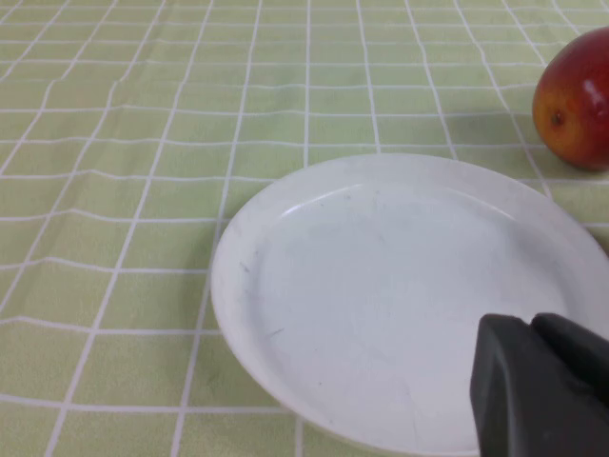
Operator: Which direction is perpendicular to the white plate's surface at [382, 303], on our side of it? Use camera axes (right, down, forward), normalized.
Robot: [0.00, -0.75, -0.66]
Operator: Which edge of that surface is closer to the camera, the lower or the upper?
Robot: the lower edge
